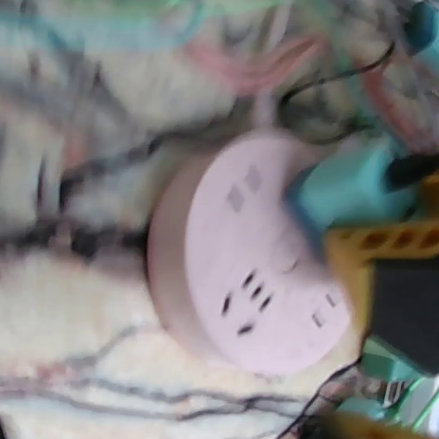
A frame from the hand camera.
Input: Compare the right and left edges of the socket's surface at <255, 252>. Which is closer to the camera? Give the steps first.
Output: Normal (right, down, forward): (0.60, -0.10, -0.79)
Result: Left
